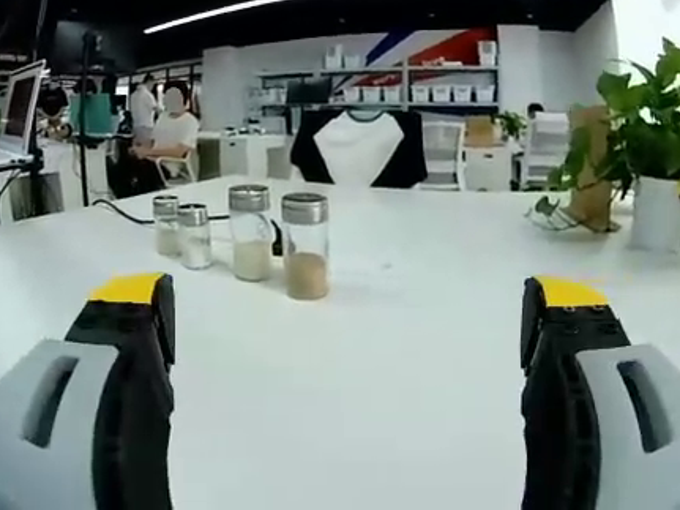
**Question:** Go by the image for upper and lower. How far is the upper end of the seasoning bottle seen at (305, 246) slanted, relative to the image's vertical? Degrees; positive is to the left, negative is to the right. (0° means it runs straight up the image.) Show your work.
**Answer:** Ends: upper (306, 193); lower (306, 299)
Result: 0

